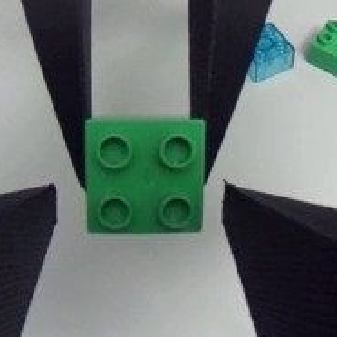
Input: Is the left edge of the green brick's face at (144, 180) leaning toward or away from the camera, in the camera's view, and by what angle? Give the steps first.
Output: Normal (right, down, forward): x=0.01, y=0.14, z=-0.99
Result: away from the camera by 3°
